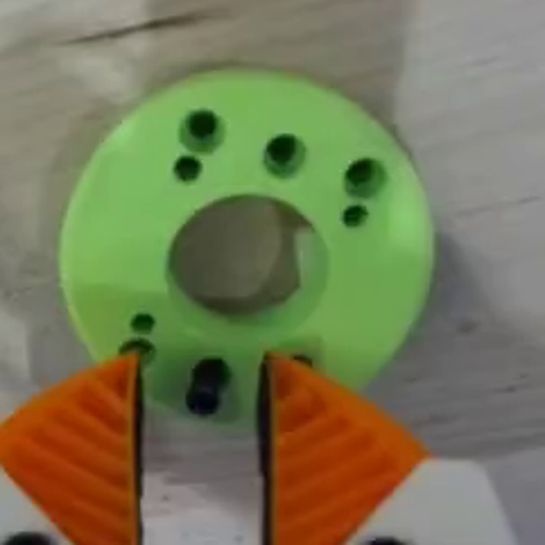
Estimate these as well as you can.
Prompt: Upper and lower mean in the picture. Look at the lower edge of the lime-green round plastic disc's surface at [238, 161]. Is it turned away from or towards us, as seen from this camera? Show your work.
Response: Normal (right, down, forward): [0.08, 0.35, -0.94]
Result: Away.

